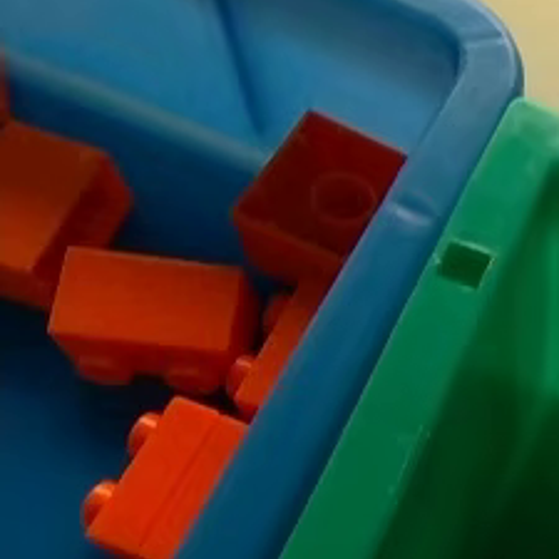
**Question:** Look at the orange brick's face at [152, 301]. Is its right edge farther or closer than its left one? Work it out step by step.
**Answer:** Normal (right, down, forward): (-0.15, -0.55, -0.82)
Result: closer

